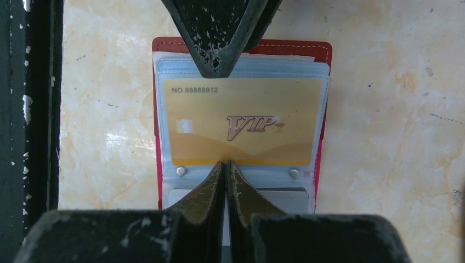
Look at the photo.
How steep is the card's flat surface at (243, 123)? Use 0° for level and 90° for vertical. 5°
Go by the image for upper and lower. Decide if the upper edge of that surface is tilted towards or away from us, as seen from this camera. towards
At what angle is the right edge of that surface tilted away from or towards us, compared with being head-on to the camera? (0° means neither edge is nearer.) away by 3°
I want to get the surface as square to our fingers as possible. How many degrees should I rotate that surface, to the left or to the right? turn it right by 1°
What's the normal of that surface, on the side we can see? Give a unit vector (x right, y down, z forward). (0.00, 0.27, -0.96)
